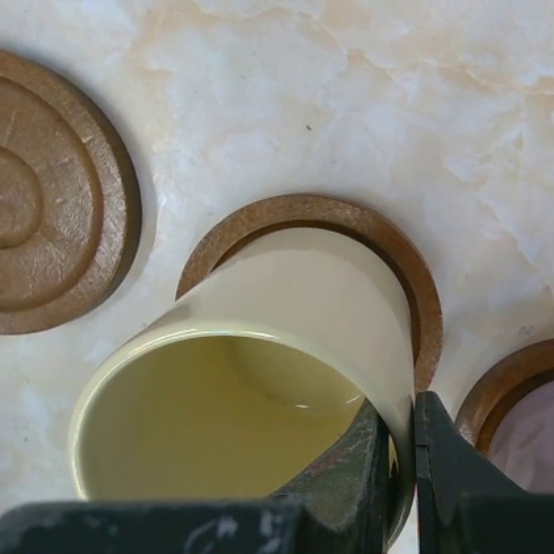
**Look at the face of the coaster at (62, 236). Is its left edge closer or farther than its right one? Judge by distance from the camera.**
farther

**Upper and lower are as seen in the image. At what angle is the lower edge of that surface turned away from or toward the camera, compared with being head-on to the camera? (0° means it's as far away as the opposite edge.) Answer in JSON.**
{"direction": "away", "degrees": 8}

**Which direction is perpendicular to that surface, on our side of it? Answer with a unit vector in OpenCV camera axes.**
x=-0.28, y=0.17, z=-0.94

